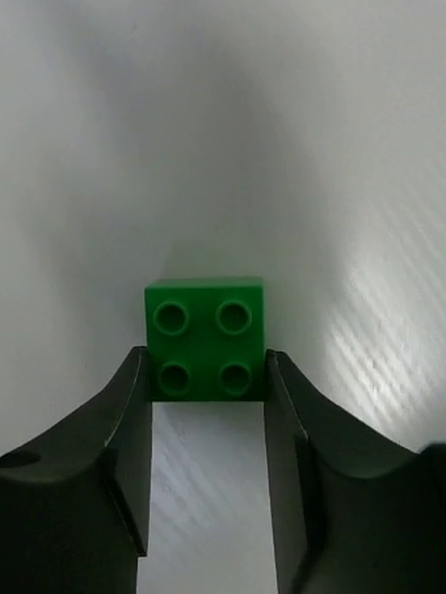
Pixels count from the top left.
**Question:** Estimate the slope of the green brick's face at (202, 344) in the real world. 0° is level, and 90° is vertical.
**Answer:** 3°.

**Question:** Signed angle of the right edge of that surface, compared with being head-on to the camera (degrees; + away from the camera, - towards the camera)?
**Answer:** -4

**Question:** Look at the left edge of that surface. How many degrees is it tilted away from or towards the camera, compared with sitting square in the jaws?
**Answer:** 3° away.

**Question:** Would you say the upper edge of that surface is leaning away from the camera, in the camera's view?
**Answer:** No.

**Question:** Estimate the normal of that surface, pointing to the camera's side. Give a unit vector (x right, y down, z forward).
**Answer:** [-0.03, 0.13, -0.99]

